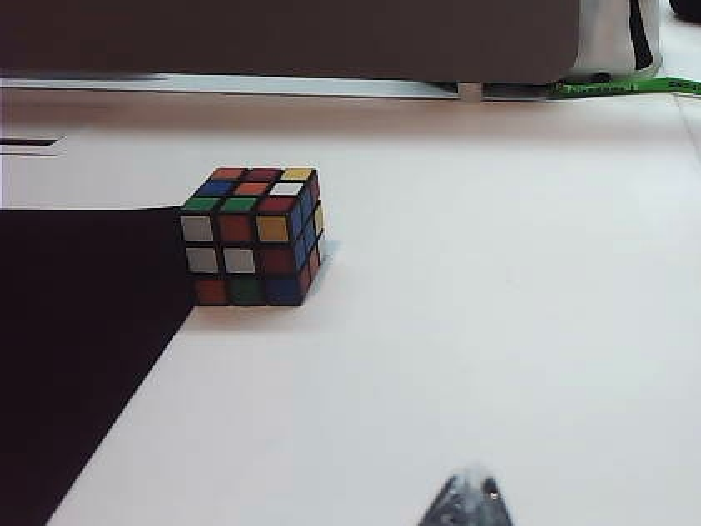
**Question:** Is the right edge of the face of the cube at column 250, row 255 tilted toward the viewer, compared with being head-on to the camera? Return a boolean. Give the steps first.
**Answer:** Normal (right, down, forward): (-0.19, 0.52, -0.83)
Result: true

